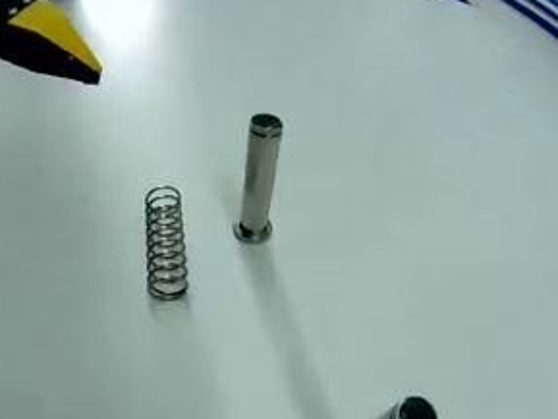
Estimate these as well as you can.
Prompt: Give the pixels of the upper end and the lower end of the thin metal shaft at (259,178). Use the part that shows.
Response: (267,114) and (251,243)

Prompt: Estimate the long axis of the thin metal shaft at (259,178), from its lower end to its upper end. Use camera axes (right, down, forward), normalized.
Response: x=0.14, y=-0.69, z=-0.71

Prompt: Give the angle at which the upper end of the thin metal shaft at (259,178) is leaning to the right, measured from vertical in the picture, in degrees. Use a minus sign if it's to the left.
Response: 7

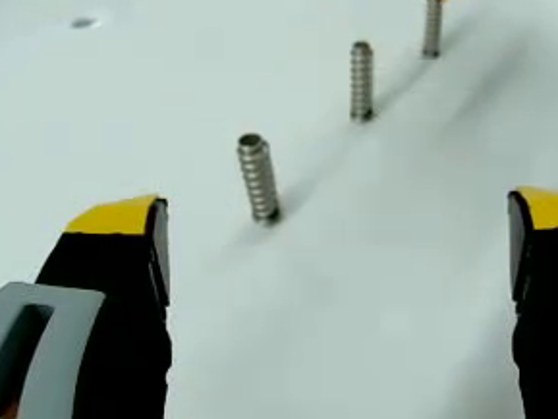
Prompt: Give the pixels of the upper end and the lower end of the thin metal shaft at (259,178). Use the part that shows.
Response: (249,133) and (269,223)

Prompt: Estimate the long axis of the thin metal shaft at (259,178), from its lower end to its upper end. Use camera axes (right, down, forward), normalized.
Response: x=-0.11, y=-0.64, z=-0.76

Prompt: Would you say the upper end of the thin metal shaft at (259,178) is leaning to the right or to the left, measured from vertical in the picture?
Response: To the left

